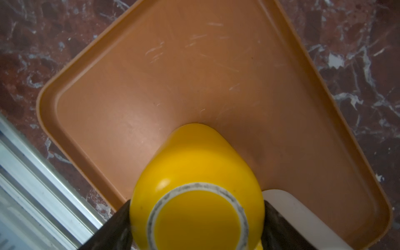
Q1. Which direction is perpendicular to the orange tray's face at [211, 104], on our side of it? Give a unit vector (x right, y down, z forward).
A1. (0.07, 0.14, -0.99)

